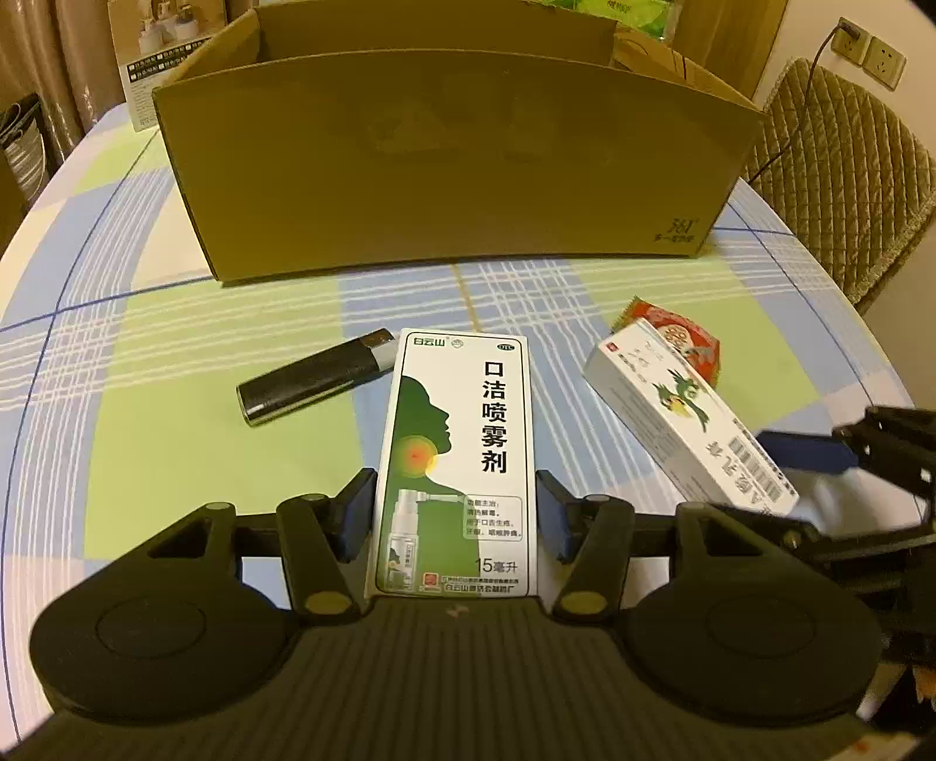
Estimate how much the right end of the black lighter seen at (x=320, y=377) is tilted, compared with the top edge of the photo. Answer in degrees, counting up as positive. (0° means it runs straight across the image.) 23
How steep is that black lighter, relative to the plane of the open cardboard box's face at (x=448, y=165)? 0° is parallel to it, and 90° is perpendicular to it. 20 deg
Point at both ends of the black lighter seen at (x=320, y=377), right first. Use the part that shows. (x=400, y=344) and (x=241, y=412)
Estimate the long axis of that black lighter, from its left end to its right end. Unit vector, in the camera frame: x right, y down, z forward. [0.85, -0.39, 0.37]
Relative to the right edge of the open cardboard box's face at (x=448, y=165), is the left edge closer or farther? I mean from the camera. closer
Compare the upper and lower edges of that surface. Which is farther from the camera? lower
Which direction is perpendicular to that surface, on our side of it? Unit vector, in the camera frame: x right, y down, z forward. [0.19, 0.85, -0.49]
